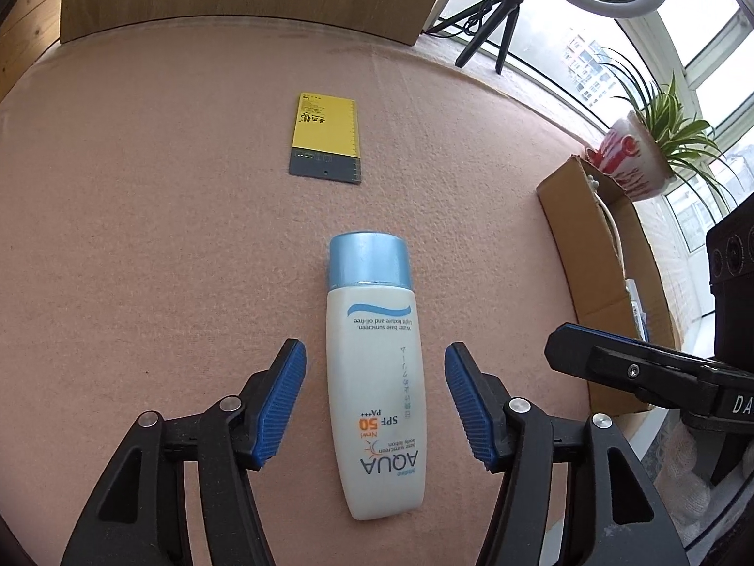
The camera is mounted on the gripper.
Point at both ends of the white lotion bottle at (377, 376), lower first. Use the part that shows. (384, 519) and (371, 231)
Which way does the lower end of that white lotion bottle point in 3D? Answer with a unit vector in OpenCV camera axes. x=0.05, y=0.96, z=-0.29
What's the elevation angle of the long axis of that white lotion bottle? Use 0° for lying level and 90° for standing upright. 4°
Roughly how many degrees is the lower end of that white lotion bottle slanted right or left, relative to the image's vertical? 3° right
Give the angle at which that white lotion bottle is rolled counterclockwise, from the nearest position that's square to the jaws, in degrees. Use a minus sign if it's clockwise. 3
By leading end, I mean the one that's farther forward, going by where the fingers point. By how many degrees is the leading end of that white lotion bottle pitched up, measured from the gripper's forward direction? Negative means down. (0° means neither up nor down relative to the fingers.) 55
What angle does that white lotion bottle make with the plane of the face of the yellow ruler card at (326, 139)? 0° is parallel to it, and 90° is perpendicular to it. 3°
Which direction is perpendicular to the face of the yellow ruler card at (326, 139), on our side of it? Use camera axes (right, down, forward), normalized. x=0.37, y=-0.34, z=-0.86
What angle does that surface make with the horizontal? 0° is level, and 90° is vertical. 0°
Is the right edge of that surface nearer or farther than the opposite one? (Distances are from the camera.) Farther
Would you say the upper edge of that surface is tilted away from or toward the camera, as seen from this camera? Away from the camera
